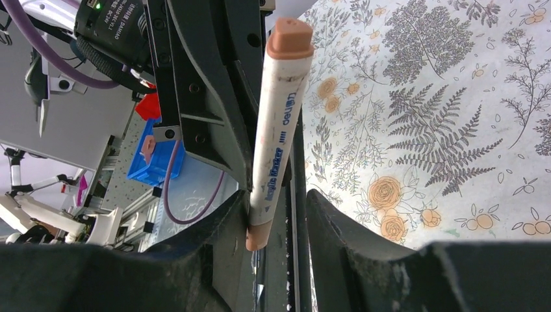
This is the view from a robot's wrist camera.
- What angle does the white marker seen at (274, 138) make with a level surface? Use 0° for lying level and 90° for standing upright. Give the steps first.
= Ends: upper (294, 18); lower (255, 251)
Axis, lower to upper (right, down, forward): x=0.13, y=-0.70, z=-0.70
Up: x=-0.71, y=-0.38, z=-0.60
Result: 36 degrees
